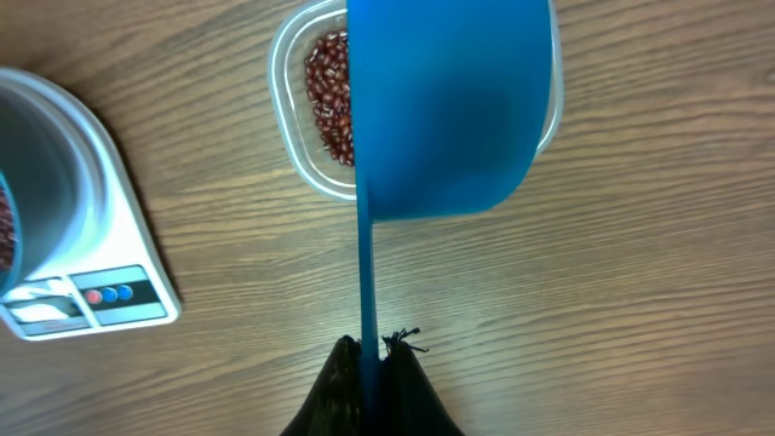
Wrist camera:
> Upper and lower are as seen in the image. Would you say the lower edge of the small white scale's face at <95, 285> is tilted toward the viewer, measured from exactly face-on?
Nope.
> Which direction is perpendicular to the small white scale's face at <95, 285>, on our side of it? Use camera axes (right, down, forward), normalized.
[-0.02, 0.39, -0.92]
